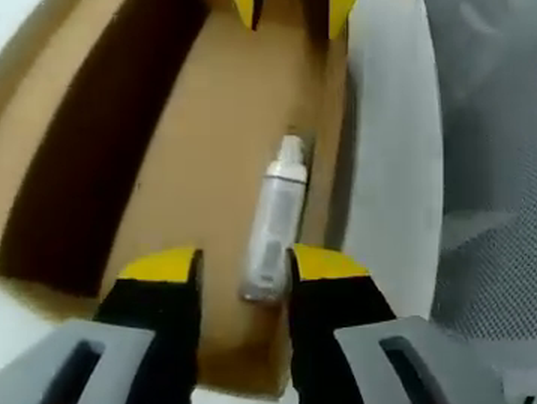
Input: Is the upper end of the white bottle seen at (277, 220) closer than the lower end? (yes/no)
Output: No
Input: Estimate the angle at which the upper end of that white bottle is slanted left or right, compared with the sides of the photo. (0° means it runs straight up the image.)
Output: Right by 14°
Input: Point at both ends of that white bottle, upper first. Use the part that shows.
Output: (297, 136) and (255, 302)
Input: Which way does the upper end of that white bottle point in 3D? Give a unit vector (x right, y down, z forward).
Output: (0.24, -0.94, 0.26)
